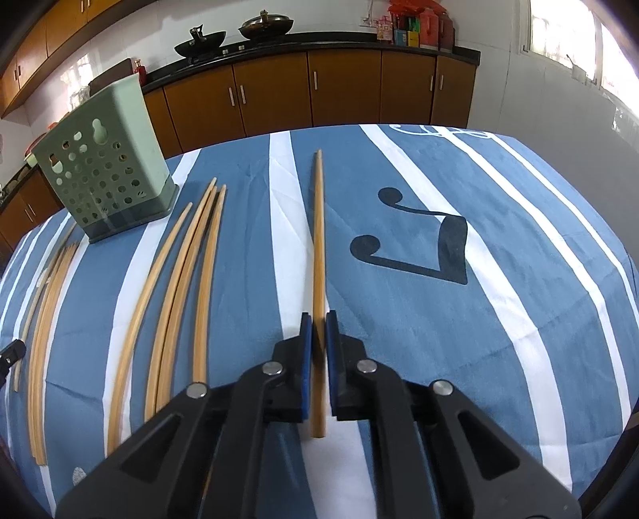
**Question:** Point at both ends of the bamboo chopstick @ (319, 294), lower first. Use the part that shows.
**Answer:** (318, 437) and (319, 149)

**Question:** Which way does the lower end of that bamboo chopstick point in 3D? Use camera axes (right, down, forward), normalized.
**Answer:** (0.00, 0.78, -0.63)

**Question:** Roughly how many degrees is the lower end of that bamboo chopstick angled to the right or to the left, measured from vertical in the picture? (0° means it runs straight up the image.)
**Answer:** 0 degrees

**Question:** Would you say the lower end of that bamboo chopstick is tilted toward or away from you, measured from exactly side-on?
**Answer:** toward

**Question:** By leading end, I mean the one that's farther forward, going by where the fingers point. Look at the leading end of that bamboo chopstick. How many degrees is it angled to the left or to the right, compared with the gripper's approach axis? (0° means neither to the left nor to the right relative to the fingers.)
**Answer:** 0 degrees

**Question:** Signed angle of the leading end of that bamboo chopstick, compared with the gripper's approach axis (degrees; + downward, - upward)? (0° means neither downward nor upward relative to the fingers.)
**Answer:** -37

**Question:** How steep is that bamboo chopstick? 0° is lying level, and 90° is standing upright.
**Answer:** 1 degree

